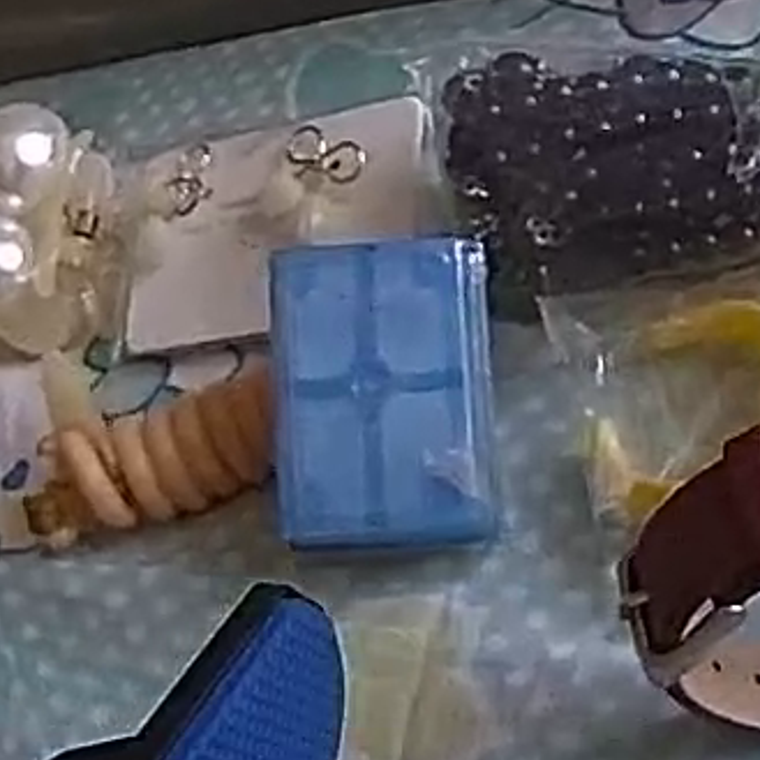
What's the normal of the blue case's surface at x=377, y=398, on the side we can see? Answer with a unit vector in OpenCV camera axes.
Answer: (-0.17, -0.16, -0.97)
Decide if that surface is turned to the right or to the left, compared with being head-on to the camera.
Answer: Left
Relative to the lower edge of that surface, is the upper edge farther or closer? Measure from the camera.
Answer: Farther
